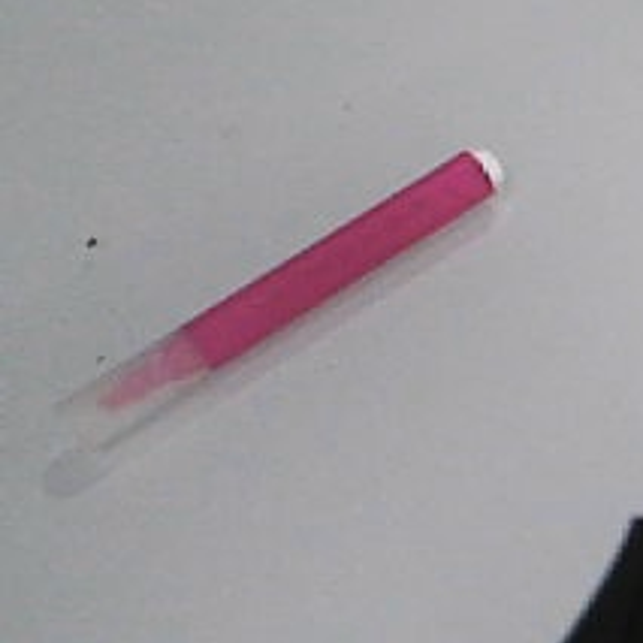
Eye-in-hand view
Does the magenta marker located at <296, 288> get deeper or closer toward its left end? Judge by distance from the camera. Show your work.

Ends: left <73, 430>; right <497, 162>
Axis, right to left (right, down, forward): x=-0.81, y=0.57, z=-0.14
Result: closer

